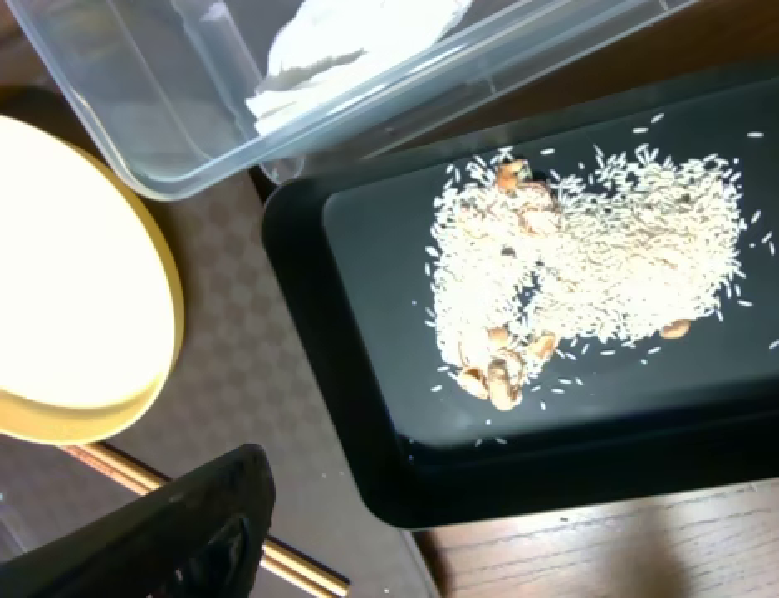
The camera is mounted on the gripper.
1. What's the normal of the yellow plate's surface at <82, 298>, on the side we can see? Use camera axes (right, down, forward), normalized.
[-0.33, 0.28, -0.90]
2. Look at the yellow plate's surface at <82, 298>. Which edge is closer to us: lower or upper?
Upper
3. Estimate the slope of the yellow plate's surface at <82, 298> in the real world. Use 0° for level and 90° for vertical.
1 degree
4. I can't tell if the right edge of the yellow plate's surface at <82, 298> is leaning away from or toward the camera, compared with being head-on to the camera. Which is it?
Toward
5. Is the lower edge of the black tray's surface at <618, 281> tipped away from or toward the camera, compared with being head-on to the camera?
Away
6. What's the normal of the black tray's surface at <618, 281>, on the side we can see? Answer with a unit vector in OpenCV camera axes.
[-0.33, 0.30, -0.90]
